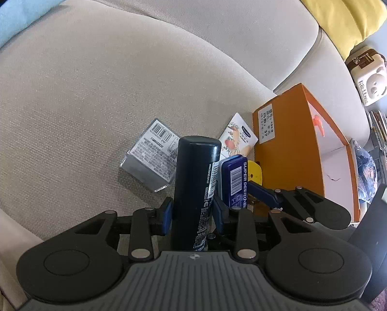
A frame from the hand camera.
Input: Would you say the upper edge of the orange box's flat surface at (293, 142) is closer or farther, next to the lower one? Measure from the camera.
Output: Farther.
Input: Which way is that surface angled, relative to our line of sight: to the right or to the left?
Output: Left.
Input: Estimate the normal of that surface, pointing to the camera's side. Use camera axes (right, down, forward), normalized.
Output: x=-0.85, y=-0.29, z=-0.45
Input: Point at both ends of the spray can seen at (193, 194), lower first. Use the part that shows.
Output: (183, 252) and (202, 136)
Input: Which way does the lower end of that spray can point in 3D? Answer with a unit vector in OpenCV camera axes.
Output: x=-0.15, y=0.96, z=0.22
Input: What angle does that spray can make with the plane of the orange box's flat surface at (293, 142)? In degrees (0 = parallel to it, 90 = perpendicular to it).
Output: 15 deg.
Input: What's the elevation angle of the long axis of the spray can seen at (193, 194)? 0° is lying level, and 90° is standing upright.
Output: 34 deg.
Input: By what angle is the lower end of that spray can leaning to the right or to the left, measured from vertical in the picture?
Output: Left by 9 deg.
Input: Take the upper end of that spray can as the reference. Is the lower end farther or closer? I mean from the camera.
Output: Farther.
